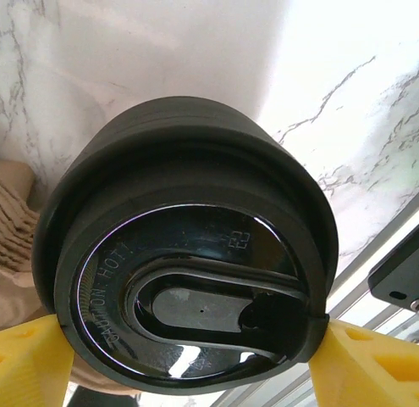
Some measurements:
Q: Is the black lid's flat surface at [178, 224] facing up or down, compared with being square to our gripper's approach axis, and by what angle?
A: 1° down.
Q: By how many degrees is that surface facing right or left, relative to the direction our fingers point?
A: 2° right.
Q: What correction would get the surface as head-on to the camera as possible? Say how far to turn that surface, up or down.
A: Turn it 30° up.
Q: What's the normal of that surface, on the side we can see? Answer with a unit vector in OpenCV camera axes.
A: [0.09, 0.44, -0.89]
